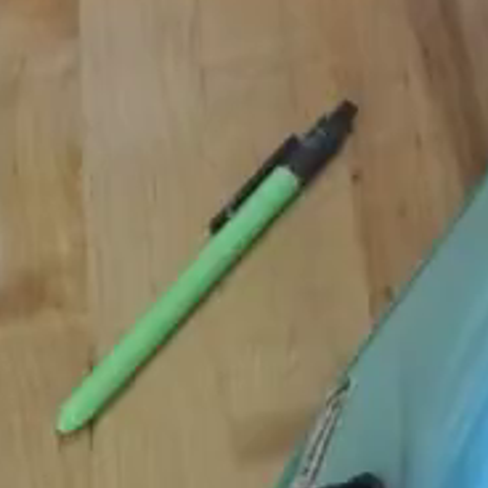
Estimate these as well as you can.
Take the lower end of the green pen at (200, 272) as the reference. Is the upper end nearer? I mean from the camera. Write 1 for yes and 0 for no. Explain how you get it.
Ends: upper (348, 99); lower (62, 433)
Axis, lower to upper (right, down, forward): x=0.61, y=-0.71, z=0.36
Result: 0
